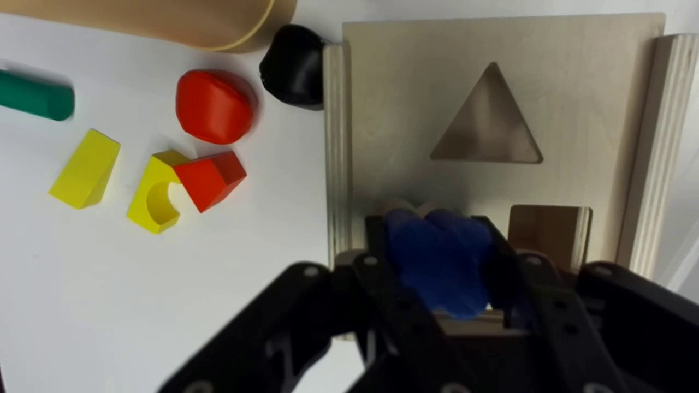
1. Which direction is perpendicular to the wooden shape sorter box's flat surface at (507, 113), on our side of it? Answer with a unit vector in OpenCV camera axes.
x=-0.12, y=0.32, z=-0.94
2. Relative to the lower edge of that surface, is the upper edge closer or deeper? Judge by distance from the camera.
Closer
